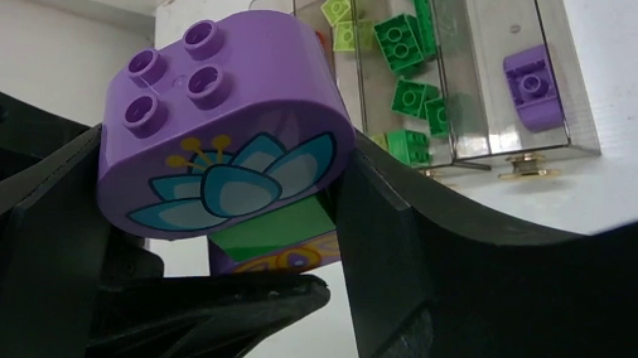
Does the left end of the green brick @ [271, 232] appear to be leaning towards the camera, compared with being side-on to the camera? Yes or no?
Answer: no
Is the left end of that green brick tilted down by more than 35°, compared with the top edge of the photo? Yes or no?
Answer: no
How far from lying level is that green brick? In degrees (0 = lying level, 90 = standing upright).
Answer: 28°
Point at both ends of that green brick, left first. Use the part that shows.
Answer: [212, 252] and [329, 212]
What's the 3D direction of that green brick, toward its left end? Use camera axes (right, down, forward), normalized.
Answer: (-0.92, 0.34, 0.19)
